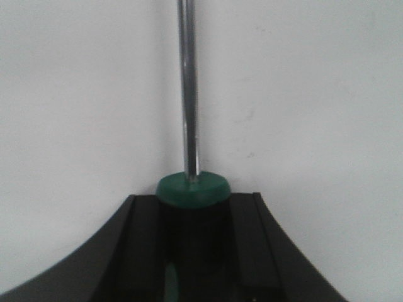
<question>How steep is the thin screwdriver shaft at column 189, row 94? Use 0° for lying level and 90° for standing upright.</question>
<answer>3°</answer>
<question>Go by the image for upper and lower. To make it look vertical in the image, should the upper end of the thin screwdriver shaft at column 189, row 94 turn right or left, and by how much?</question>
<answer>turn it 3° right</answer>
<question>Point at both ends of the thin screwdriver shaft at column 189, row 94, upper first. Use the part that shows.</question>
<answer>column 185, row 0 and column 193, row 181</answer>
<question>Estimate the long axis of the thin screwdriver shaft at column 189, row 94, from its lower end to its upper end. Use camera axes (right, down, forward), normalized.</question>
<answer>(-0.04, -0.96, -0.28)</answer>
